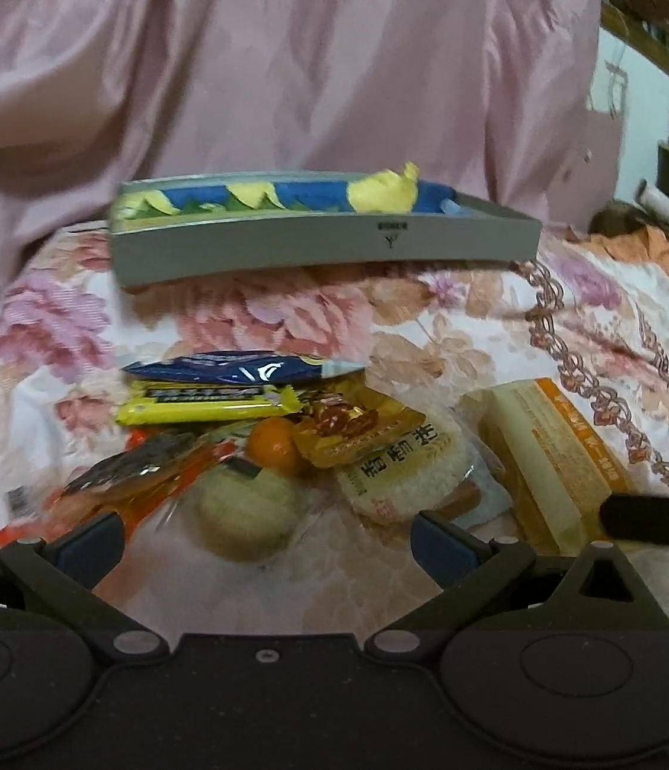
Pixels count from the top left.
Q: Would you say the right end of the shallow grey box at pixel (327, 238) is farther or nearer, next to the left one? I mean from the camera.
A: Farther.
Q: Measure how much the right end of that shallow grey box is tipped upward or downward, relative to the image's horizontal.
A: Up by 3 degrees.
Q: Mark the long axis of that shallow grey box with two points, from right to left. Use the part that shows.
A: (541, 241) and (112, 263)
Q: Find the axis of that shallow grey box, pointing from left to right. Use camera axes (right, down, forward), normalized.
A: x=0.90, y=-0.17, z=0.40
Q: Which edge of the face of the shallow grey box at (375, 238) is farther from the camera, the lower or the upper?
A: Lower.
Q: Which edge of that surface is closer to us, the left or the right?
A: Left.
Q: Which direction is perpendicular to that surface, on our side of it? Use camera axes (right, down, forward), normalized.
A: x=0.39, y=0.65, z=-0.65
